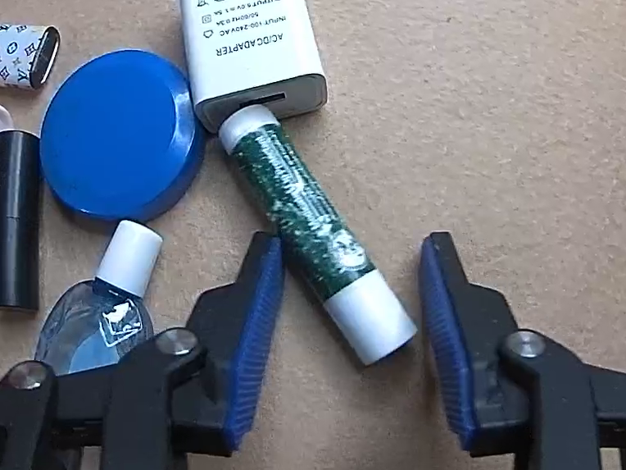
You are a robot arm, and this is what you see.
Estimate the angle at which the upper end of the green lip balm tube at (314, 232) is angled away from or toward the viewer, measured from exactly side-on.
11 degrees away from the viewer

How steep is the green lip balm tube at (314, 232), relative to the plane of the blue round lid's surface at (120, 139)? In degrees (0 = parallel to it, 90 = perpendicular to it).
2 degrees

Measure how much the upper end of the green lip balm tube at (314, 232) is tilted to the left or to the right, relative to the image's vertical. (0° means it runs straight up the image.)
34 degrees to the left

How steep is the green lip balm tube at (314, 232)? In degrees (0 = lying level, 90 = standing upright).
1 degree

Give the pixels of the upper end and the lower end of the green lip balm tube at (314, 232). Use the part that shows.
(236, 111) and (396, 350)

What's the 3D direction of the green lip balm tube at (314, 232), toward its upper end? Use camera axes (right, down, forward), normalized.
x=-0.54, y=-0.82, z=0.18

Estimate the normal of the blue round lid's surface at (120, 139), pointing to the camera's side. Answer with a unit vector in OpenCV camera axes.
x=-0.07, y=-0.13, z=-0.99

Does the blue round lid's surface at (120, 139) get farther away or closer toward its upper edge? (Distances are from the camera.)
farther away

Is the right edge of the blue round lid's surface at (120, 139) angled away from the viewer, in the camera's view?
no

